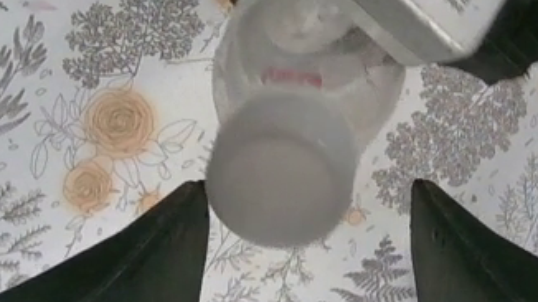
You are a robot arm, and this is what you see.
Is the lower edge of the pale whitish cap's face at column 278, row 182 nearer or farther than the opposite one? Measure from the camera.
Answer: farther
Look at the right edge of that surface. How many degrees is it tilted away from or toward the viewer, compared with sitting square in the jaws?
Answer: 3 degrees toward the viewer
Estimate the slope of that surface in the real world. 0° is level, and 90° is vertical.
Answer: 25 degrees
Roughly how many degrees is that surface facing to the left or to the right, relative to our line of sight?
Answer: 7 degrees to the left
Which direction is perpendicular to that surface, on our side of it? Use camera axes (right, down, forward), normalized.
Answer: [-0.12, 0.37, -0.92]
